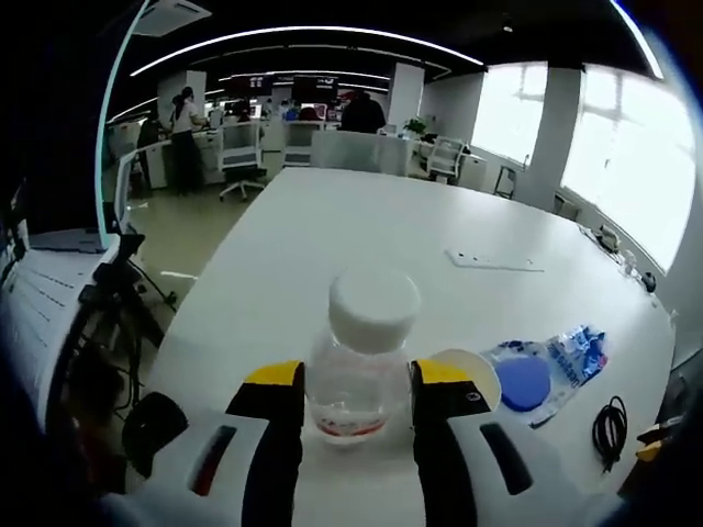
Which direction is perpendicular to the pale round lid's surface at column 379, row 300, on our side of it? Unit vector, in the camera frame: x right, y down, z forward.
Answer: x=0.06, y=-0.67, z=-0.74
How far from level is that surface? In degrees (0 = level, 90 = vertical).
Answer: 11°.
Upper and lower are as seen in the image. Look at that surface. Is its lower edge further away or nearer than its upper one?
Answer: Nearer.
